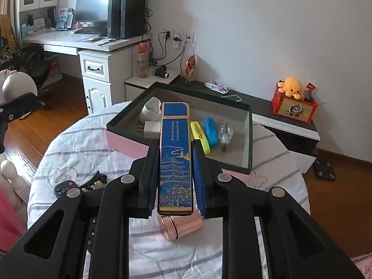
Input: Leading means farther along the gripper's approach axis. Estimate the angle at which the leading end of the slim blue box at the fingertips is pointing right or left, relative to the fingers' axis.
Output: 1° left
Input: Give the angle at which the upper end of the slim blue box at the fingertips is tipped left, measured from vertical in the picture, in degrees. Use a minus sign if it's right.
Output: 1
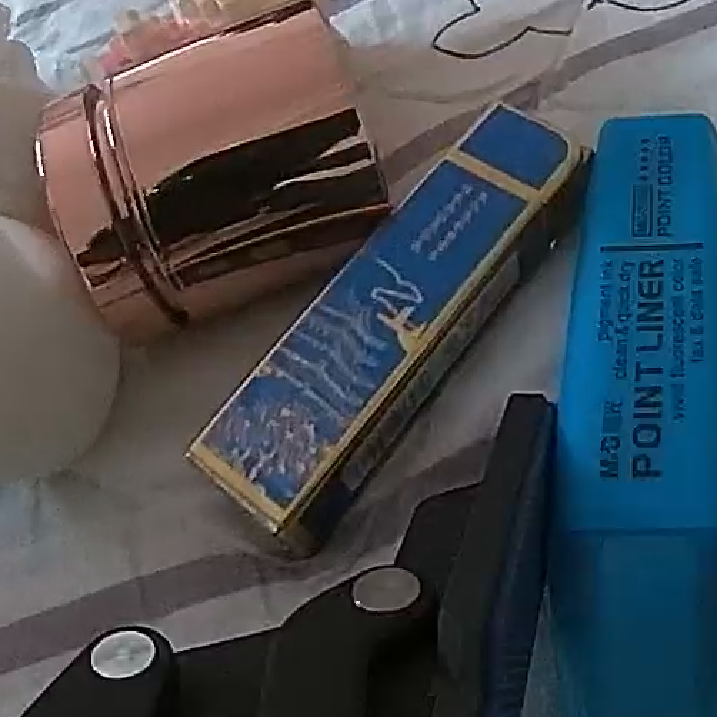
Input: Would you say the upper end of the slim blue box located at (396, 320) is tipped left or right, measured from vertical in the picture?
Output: right
